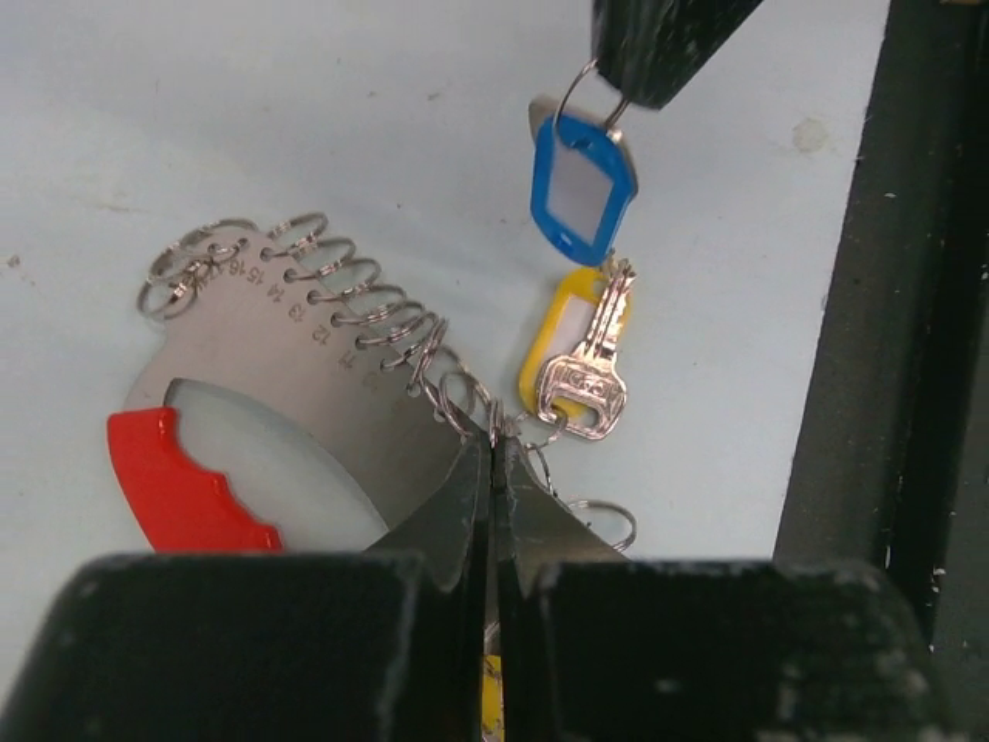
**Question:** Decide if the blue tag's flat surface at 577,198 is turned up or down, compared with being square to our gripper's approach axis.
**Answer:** Down

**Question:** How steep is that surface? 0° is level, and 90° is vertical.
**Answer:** 85 degrees

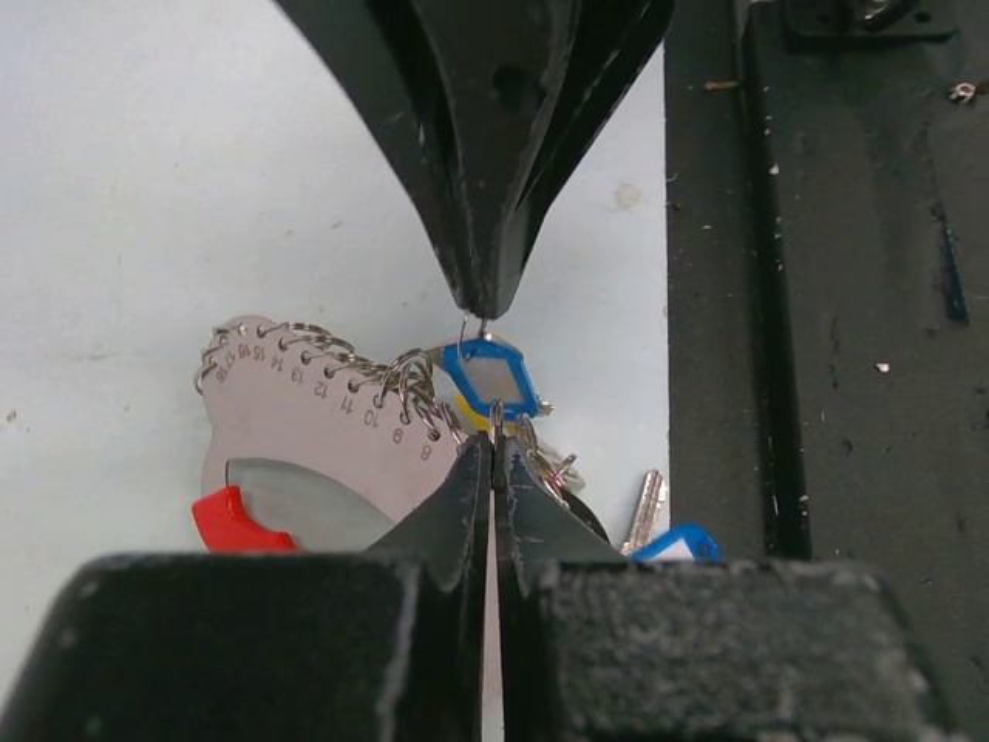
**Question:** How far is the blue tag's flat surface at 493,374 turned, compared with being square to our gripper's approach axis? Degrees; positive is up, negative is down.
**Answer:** 9

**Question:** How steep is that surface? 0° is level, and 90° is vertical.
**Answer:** 64 degrees

